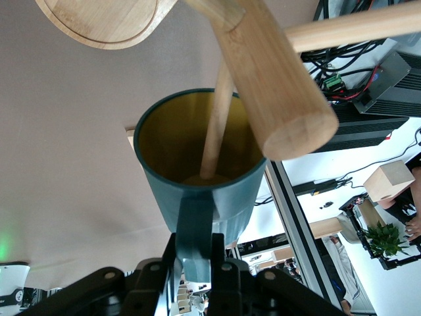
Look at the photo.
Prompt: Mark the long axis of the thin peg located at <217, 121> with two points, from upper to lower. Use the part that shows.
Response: <230, 58> and <205, 179>

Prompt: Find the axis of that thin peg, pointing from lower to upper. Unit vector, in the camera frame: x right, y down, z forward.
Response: (0.14, -0.66, -0.73)

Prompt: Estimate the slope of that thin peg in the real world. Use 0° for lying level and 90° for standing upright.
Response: 9 deg

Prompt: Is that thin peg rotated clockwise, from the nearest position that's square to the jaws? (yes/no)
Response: yes

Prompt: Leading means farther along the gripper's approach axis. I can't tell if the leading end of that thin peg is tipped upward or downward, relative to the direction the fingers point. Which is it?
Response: down

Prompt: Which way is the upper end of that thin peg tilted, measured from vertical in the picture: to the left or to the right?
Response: right

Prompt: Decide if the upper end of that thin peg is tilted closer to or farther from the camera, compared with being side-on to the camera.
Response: closer

